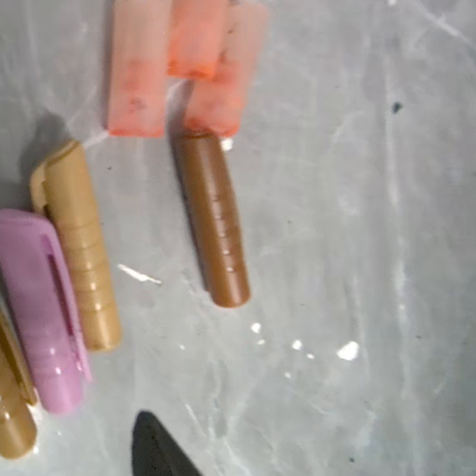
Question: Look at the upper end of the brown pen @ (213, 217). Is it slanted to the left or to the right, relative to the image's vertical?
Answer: to the left

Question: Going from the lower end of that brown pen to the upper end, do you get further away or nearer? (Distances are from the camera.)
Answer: nearer

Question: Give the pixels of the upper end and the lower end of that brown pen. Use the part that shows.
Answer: (193, 132) and (233, 307)

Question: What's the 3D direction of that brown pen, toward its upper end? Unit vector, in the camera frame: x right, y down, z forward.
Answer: (-0.16, -0.87, -0.46)

